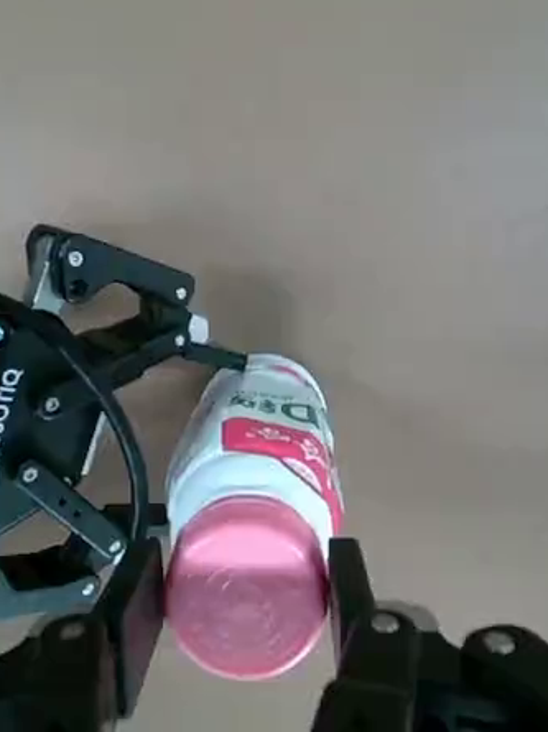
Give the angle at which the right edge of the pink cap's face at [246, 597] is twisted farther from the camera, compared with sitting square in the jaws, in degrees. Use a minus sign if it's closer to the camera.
1

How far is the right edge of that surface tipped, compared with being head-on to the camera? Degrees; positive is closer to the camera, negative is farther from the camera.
2

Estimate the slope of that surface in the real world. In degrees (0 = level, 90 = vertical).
9 degrees

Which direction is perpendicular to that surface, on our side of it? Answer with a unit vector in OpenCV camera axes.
[0.00, -0.01, -1.00]

